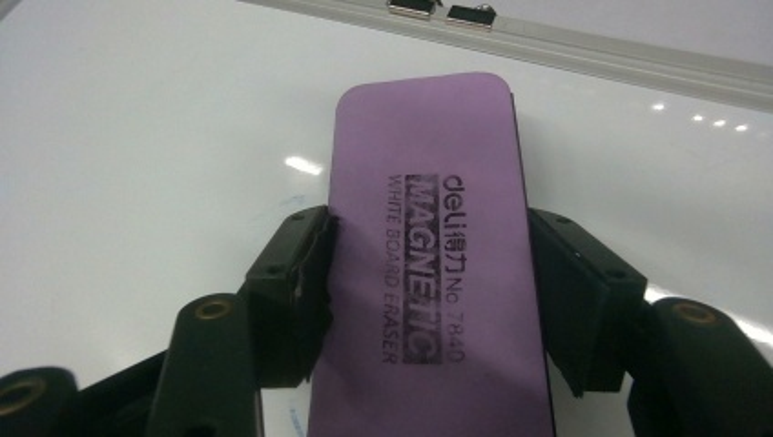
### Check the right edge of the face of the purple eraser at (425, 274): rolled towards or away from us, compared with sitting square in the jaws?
Towards

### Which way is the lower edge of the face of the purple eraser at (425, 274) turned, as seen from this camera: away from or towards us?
Towards

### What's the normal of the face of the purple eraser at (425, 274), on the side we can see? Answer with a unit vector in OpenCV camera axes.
x=-0.16, y=-0.32, z=-0.93

